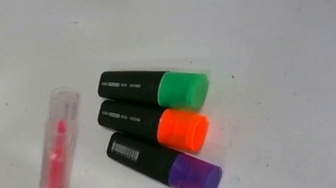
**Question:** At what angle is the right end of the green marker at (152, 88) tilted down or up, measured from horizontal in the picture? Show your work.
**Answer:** Ends: right (207, 92); left (99, 84)
Result: 4 deg down

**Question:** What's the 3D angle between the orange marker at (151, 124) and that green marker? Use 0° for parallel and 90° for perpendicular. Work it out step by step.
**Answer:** Ends: right (205, 136); left (99, 112)
Axis, left to right (right, down, forward): [0.77, 0.12, -0.63]
Other ends: right (207, 92); left (99, 84)
Other axis, left to right: [0.78, 0.08, -0.62]
Result: 2 deg

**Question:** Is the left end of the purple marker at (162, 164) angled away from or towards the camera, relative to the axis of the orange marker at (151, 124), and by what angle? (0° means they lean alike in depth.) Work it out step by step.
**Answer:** Ends: left (109, 142); right (217, 187)
Axis, right to left (right, down, forward): [-0.75, -0.19, 0.64]
Other ends: left (99, 112); right (205, 136)
Other axis, right to left: [-0.77, -0.12, 0.63]
Result: 0 deg

